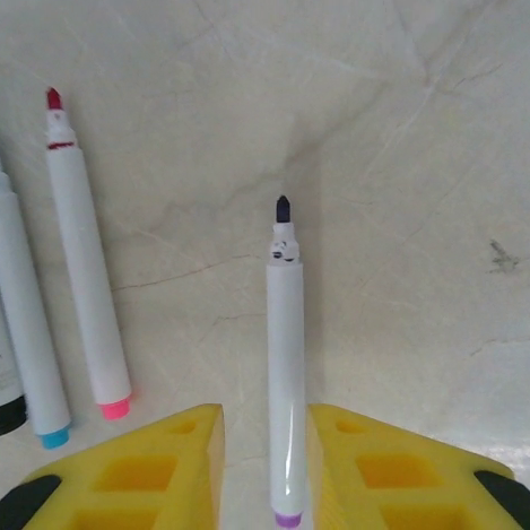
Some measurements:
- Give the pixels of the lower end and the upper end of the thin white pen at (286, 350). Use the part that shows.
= (291, 527) and (281, 196)
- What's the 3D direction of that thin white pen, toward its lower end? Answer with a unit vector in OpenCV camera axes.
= (0.04, 0.99, 0.16)
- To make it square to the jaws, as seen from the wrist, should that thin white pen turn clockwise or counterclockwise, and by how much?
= turn it 2° CW
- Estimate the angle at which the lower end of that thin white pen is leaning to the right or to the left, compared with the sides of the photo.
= 2° right
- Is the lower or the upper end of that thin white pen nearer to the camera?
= upper
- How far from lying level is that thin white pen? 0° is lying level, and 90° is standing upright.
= 1°
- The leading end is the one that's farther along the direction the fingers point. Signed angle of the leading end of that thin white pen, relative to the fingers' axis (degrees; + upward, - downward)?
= 73
